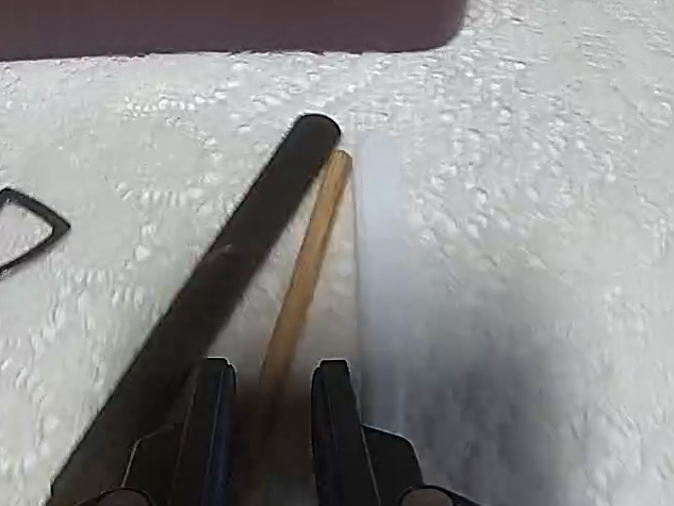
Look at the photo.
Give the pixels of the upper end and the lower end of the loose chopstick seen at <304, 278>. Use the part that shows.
<343, 150> and <263, 404>
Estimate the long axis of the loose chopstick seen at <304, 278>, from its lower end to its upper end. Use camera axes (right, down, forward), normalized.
[0.26, -0.87, 0.41]
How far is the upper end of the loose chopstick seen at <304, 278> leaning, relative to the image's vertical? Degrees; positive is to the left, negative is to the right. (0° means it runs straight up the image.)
-18
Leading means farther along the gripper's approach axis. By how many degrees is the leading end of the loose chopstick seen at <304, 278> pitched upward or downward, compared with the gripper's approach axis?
Upward by 48°.
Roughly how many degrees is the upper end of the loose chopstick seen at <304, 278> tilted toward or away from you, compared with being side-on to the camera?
Away from me by 22°.
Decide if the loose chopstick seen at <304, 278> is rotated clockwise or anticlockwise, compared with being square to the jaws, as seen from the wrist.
Clockwise.
